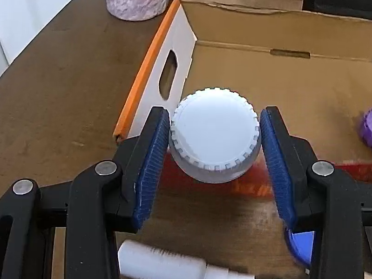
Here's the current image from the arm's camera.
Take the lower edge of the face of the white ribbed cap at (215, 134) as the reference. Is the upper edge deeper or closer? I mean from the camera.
deeper

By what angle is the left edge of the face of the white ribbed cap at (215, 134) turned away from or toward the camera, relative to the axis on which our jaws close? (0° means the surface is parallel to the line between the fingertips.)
away by 2 degrees

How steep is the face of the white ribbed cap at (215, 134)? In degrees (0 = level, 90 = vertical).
17 degrees

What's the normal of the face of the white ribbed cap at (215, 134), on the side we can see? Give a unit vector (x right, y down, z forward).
x=-0.11, y=-0.33, z=-0.94

